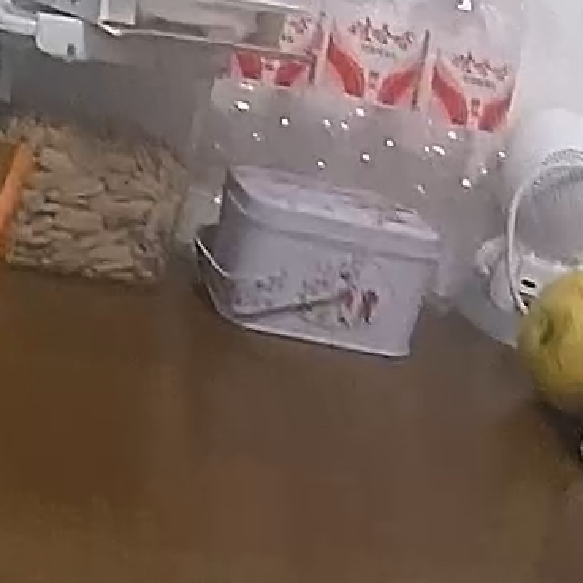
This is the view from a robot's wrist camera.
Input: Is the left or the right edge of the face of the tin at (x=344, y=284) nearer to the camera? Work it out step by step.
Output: Normal (right, down, forward): (0.30, 0.29, -0.91)
Result: The left edge.
